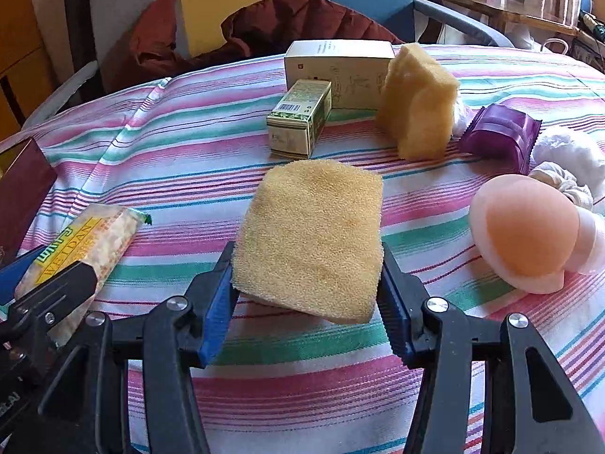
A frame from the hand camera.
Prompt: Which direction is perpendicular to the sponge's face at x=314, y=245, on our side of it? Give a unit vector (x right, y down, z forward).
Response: (-0.12, -0.49, -0.86)

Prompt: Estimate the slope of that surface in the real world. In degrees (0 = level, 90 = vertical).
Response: 9°.

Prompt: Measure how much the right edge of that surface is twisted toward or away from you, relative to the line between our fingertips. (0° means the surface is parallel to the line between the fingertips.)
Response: Toward by 7°.

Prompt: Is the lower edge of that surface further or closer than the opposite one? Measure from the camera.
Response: Closer.

